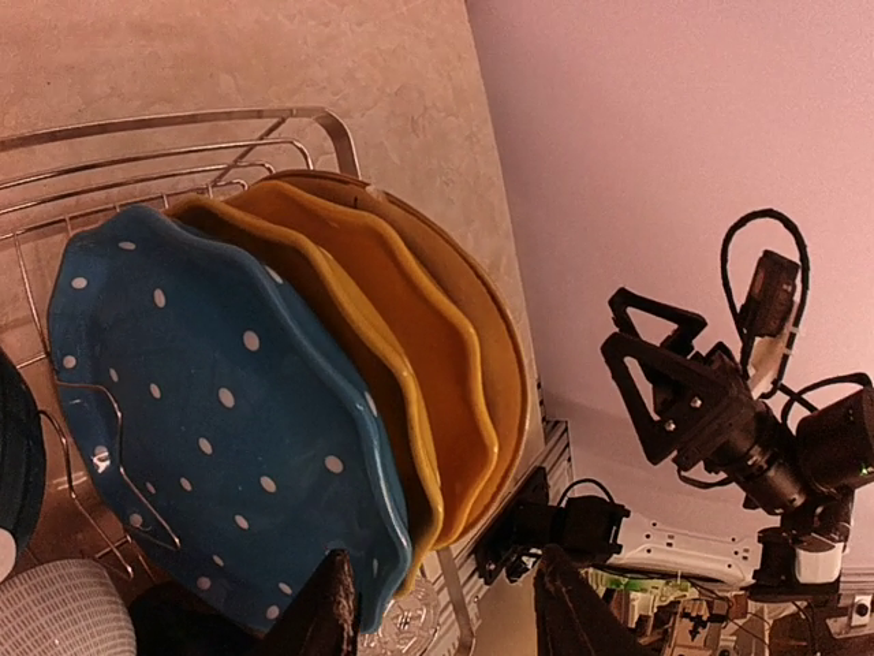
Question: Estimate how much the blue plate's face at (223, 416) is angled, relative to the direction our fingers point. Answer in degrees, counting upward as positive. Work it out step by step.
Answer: Normal (right, down, forward): x=-0.35, y=0.31, z=-0.88
Fingers: x=0.00, y=-0.44, z=0.90
Result: 7

